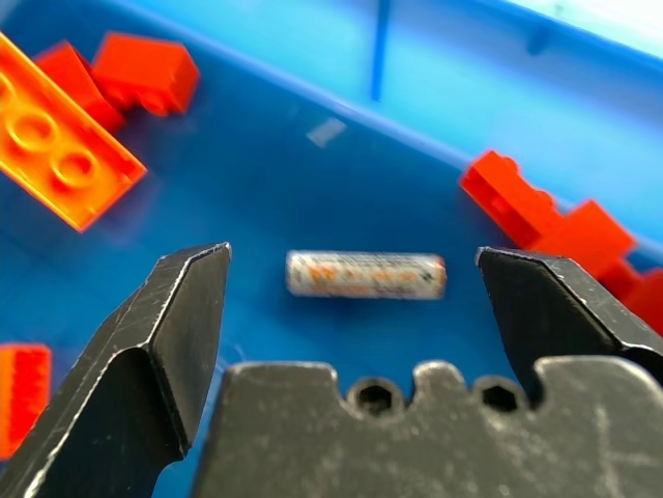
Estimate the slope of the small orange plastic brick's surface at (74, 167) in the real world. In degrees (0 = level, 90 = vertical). 39°
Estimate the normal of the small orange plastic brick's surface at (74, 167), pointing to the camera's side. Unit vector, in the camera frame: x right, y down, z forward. [0.57, -0.01, -0.82]
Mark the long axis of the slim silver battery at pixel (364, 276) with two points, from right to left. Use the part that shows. (445, 278) and (285, 273)
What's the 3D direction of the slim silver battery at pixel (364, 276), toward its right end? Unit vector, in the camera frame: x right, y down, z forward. [1.00, 0.02, -0.05]
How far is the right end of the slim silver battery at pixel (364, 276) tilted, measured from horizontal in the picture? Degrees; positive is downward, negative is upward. 2
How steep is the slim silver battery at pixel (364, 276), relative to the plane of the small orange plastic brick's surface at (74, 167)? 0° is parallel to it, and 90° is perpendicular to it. 38°
